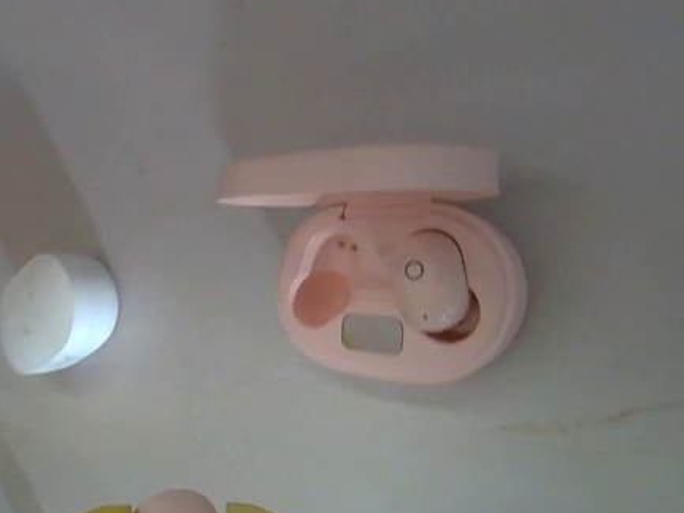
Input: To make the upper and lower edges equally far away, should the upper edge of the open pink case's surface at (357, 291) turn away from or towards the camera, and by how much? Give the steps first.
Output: Normal (right, down, forward): [-0.54, 0.00, -0.84]
Result: Turn it away from the camera by 2 degrees
